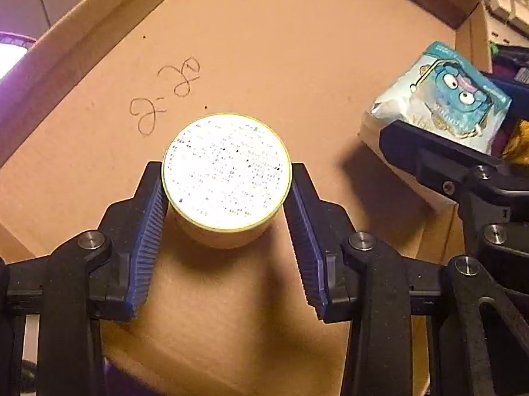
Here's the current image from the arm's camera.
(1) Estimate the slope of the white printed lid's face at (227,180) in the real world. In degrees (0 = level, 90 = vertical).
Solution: 4°
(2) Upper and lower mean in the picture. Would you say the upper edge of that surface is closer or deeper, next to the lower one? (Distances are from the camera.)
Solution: deeper
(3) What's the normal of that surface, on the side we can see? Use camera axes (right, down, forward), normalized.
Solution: [0.14, -0.31, -0.94]
